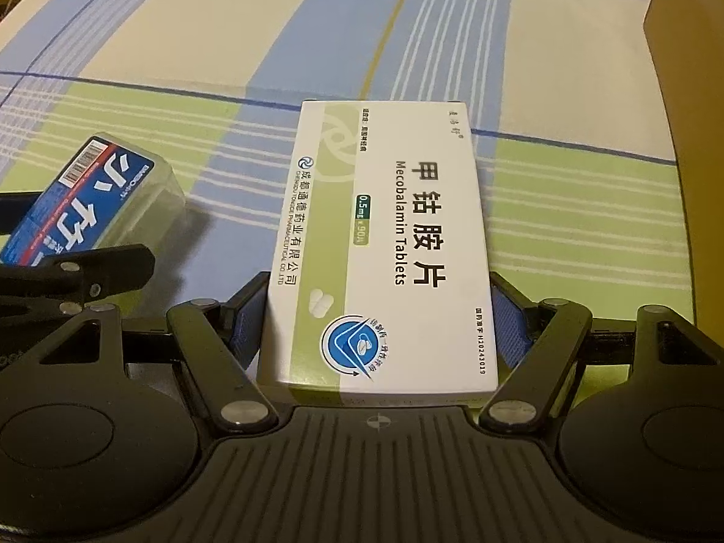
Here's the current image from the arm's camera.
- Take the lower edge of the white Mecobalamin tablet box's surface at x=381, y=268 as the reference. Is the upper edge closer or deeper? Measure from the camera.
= deeper
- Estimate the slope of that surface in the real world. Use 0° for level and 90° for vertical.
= 4°
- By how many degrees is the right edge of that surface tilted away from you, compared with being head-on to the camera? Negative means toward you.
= 0
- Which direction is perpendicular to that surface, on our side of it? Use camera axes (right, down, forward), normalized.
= x=-0.04, y=-0.45, z=-0.89
